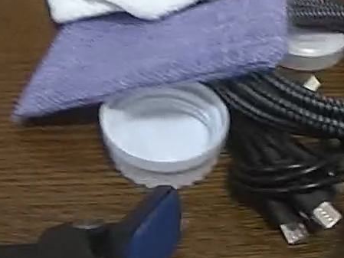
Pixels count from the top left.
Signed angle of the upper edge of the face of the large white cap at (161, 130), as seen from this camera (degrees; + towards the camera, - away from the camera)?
-42

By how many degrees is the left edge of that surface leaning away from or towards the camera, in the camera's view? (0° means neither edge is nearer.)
2° towards

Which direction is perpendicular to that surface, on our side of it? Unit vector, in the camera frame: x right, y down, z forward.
[0.03, -0.67, -0.74]

